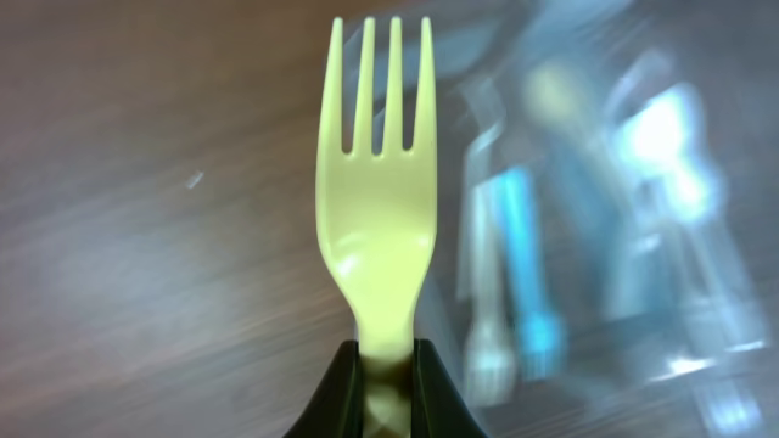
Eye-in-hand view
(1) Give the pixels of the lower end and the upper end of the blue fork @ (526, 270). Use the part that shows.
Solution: (548, 379) and (506, 169)
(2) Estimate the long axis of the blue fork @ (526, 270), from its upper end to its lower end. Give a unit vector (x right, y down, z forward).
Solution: [0.17, 0.98, -0.09]
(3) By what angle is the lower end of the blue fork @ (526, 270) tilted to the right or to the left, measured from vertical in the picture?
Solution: To the right by 11 degrees
